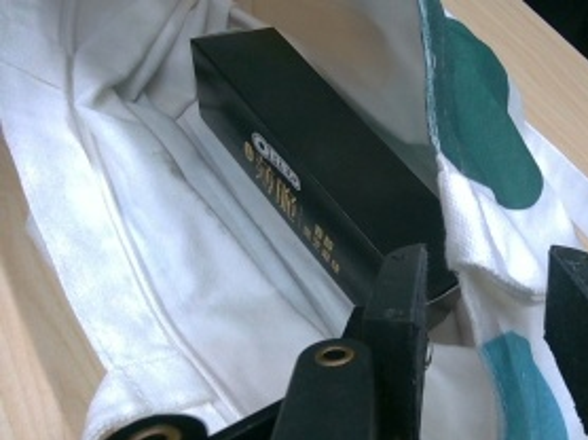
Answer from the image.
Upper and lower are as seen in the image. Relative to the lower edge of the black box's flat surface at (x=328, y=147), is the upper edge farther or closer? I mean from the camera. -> Farther
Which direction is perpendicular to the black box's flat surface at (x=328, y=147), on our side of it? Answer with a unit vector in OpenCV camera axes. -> (0.06, -0.60, -0.80)
